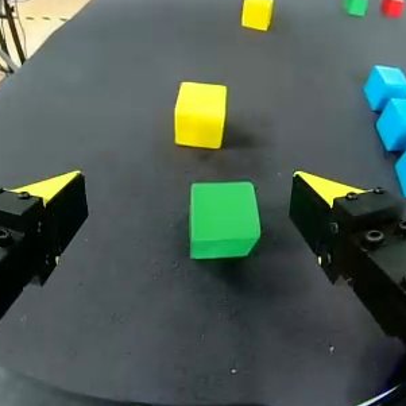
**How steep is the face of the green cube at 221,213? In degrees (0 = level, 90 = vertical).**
4°

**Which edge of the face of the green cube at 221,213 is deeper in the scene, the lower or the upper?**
The upper edge

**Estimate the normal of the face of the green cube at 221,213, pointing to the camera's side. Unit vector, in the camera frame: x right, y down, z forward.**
(0.06, -0.40, -0.91)

